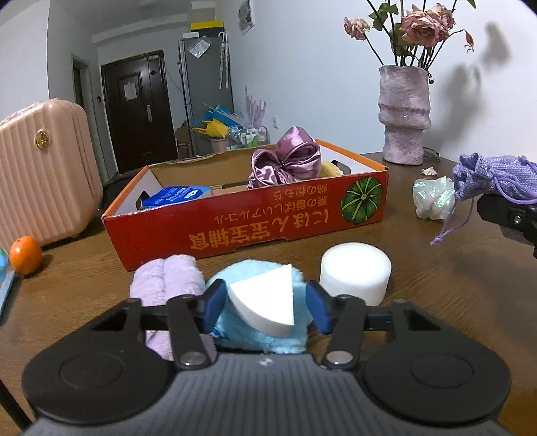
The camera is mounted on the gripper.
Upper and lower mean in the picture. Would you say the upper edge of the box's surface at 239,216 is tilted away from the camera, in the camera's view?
no
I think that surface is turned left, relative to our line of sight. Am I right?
no
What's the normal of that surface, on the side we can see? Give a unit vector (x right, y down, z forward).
x=0.23, y=0.46, z=-0.86
